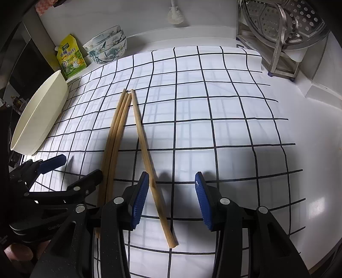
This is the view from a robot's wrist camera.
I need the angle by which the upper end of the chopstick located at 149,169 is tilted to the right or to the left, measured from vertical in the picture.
to the left by 14°

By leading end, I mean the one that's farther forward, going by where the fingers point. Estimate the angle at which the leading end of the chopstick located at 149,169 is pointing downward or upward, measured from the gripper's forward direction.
upward by 47°

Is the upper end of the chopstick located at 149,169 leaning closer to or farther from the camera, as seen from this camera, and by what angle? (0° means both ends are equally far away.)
farther from the camera by 30°

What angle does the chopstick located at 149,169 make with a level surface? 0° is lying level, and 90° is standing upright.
0°

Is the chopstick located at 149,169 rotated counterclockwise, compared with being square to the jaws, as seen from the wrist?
yep

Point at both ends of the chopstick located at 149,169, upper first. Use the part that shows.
132,89 and 173,247

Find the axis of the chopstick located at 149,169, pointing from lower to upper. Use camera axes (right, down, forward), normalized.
[-0.29, -0.82, 0.49]

